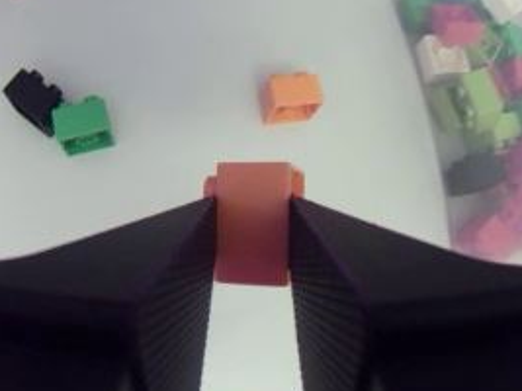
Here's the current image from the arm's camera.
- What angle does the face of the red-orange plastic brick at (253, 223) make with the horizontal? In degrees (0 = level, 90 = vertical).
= 23°
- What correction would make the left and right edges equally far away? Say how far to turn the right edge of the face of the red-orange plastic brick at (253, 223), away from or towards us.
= Turn it 5° away from us
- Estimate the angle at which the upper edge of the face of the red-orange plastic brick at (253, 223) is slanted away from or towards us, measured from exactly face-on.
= 9° towards us
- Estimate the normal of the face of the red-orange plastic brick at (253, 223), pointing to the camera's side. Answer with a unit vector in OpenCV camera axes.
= x=-0.07, y=0.09, z=-0.99
